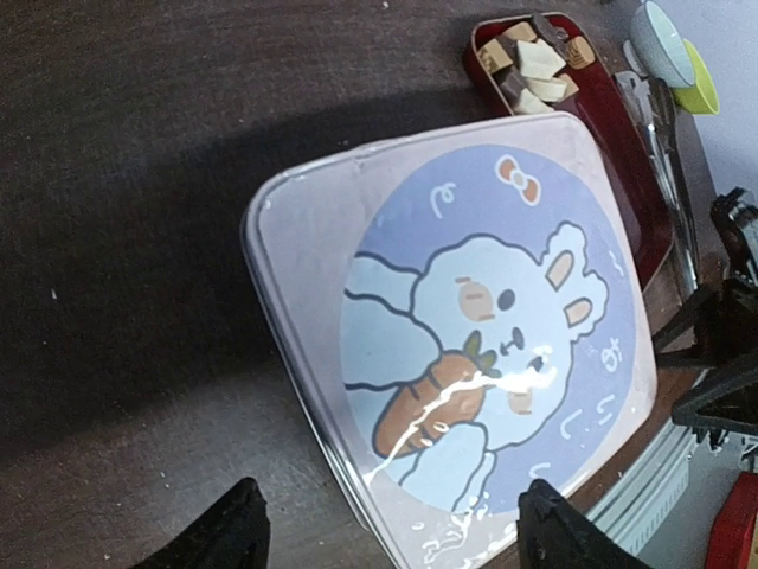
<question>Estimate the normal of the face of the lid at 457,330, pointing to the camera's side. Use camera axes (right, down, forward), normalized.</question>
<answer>x=0.33, y=-0.05, z=-0.94</answer>
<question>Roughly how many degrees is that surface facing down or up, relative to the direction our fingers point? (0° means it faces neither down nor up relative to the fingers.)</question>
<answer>26 deg up</answer>
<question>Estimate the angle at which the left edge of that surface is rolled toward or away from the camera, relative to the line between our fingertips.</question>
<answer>22 deg toward the camera</answer>
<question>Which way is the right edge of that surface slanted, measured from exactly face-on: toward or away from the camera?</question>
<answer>away from the camera</answer>
